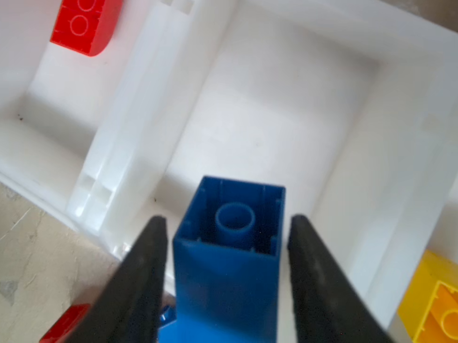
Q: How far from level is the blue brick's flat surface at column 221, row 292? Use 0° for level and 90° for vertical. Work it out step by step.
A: Normal (right, down, forward): x=-0.21, y=0.53, z=-0.82
Up: x=-0.16, y=0.26, z=-0.95
Result: 17°
